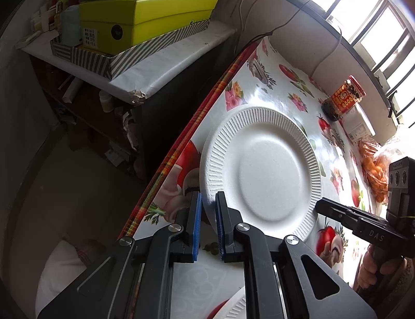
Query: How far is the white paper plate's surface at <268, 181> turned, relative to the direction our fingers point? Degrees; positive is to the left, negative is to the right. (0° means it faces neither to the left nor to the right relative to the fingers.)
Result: -20
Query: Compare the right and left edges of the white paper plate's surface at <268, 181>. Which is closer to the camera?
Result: Left.
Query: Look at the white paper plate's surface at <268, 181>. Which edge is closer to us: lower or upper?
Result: Lower.
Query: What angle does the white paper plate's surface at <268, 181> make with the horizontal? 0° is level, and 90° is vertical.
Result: 7 deg.
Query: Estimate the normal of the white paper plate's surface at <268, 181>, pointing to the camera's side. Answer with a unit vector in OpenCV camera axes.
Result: [0.31, -0.29, -0.91]
